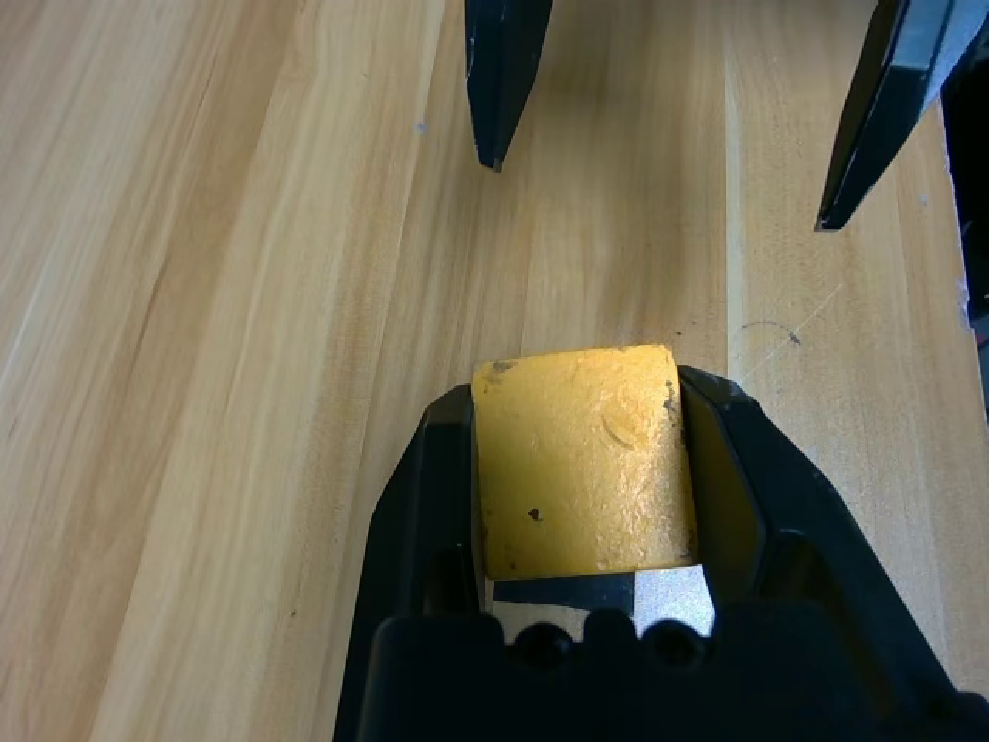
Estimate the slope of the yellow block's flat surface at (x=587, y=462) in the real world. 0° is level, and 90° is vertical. 5 degrees.
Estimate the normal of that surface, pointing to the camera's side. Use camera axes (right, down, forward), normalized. [-0.13, -0.20, -0.97]
